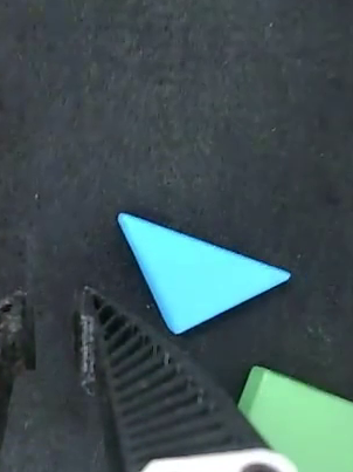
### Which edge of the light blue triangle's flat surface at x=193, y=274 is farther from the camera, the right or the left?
Right

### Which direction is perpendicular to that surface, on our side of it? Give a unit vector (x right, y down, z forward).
[0.27, 0.01, -0.96]

